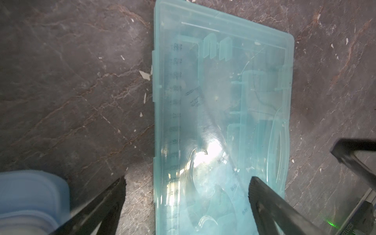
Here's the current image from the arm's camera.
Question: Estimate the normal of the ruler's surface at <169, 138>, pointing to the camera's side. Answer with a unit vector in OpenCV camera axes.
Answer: [0.37, 0.11, -0.92]

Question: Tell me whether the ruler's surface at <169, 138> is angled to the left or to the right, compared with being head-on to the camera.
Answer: To the right

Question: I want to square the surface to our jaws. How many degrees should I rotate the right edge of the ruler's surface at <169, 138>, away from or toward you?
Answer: Turn it 21° toward me

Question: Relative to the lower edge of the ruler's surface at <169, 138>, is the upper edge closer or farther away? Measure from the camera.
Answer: Closer

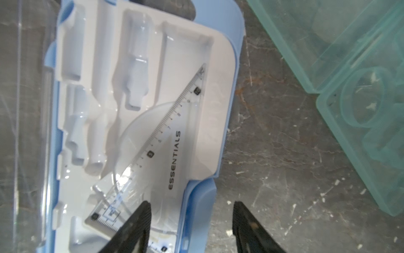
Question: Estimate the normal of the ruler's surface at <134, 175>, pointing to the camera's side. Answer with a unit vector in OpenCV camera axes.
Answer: [0.11, 0.17, -0.98]

